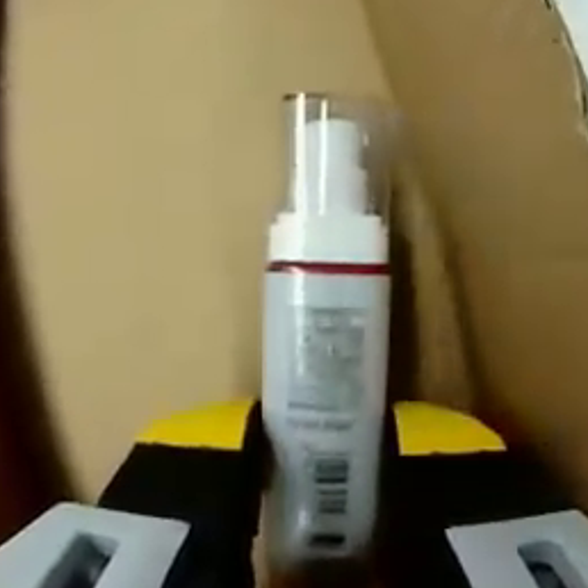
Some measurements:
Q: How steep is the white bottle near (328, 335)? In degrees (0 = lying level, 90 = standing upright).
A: 4°.
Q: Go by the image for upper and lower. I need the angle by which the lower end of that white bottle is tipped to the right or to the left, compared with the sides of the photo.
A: Left by 2°.
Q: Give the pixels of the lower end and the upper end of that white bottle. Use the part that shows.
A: (320, 571) and (335, 95)
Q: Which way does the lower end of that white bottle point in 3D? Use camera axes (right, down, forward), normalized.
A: (-0.04, 1.00, -0.01)
